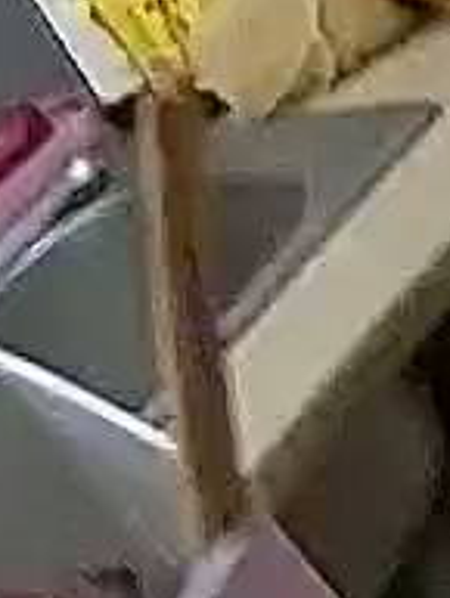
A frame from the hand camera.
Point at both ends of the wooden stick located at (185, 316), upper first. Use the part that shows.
(159, 90) and (222, 541)
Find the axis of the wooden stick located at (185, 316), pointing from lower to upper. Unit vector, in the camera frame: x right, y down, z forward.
[-0.12, -0.95, -0.28]
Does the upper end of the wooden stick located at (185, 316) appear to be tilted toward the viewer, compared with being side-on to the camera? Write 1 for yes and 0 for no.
1
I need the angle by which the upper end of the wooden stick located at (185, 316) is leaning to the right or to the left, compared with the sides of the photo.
8° left
